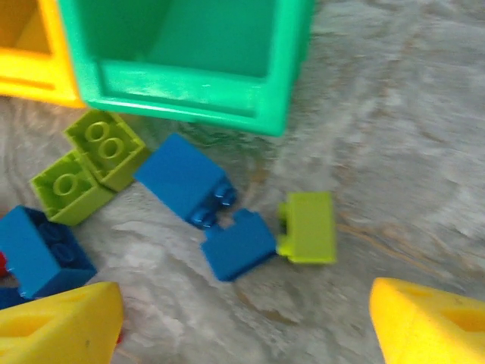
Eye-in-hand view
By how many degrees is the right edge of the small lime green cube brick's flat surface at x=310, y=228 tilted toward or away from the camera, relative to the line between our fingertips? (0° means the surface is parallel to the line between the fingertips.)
7 degrees toward the camera
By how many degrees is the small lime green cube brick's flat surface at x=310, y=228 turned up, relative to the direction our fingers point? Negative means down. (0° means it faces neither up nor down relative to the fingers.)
43
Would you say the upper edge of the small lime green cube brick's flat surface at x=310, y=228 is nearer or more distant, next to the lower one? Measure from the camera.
more distant
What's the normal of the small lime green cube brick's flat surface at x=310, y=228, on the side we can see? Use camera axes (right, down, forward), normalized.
x=-0.14, y=-0.31, z=-0.94
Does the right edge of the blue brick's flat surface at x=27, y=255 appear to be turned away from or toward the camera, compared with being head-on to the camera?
toward the camera
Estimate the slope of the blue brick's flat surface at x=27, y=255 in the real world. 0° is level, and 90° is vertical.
1 degree
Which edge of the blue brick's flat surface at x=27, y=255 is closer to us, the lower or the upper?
the lower edge
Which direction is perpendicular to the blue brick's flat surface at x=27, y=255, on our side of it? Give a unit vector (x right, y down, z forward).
x=-0.13, y=-0.32, z=-0.94
